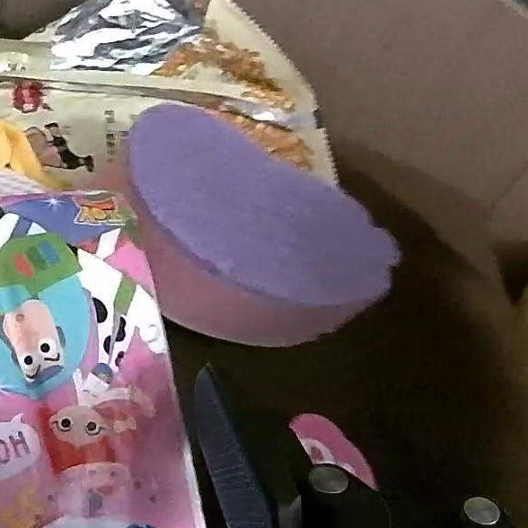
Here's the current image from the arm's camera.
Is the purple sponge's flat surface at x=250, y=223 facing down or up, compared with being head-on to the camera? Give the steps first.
Normal (right, down, forward): (0.56, -0.50, -0.66)
Result: up
